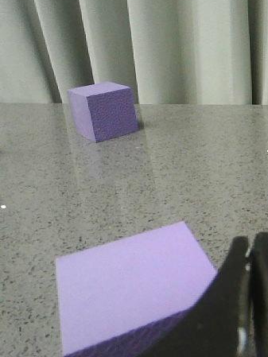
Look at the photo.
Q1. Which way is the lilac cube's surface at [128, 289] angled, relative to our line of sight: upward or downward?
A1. up

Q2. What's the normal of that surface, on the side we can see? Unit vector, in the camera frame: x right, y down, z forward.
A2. (-0.15, -0.90, -0.42)

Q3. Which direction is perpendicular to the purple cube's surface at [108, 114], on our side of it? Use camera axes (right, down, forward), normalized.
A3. (0.50, 0.27, -0.82)

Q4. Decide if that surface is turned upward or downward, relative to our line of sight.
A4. down

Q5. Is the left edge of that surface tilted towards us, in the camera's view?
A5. yes

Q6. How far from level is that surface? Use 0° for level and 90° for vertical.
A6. 89°

